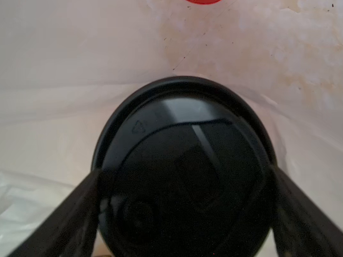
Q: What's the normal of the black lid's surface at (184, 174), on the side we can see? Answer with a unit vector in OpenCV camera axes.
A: [-0.09, 0.15, -0.98]
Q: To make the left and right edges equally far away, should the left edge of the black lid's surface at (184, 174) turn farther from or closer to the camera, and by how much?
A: turn it closer to the camera by 2°
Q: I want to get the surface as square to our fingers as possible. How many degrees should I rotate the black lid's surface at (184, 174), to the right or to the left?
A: turn it to the right by 3°
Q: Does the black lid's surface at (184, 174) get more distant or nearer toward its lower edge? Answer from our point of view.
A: more distant
